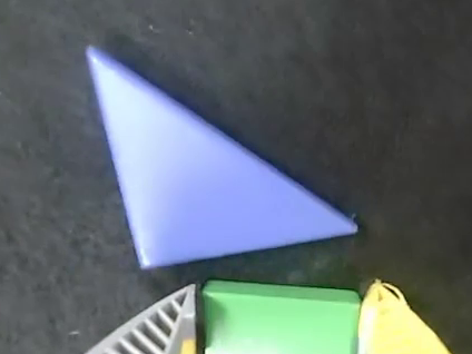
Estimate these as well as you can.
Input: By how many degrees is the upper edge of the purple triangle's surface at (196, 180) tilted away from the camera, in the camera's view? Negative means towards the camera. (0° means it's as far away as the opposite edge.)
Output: -11
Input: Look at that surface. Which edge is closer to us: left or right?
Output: Right.
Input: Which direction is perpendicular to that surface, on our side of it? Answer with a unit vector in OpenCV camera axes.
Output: x=-0.11, y=0.18, z=-0.98
